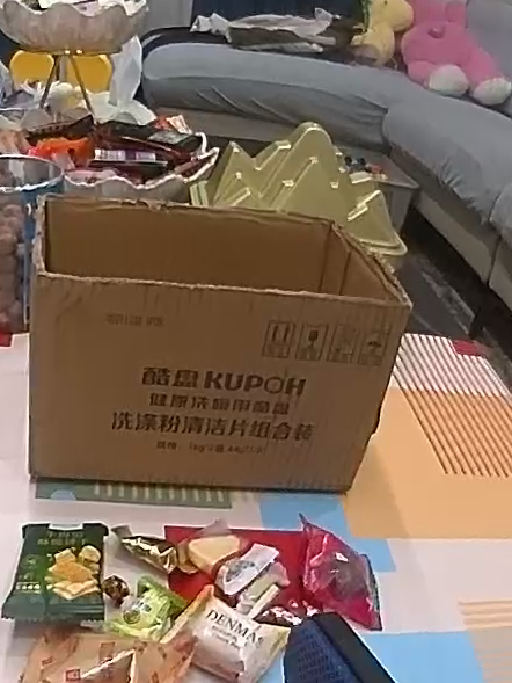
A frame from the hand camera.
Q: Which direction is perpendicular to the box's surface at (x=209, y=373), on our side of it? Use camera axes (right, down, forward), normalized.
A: [0.19, 0.52, -0.83]
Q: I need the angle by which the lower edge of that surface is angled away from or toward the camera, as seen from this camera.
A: 34 deg away
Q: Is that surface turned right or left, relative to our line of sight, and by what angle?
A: 9 deg right
